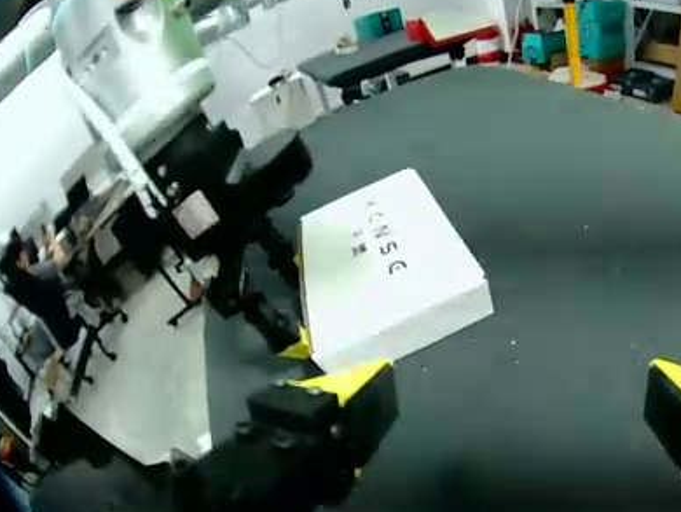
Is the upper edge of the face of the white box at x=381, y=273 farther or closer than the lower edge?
Farther

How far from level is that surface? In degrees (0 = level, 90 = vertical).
2 deg

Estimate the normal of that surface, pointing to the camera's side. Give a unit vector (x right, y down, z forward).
(-0.40, -0.70, -0.59)

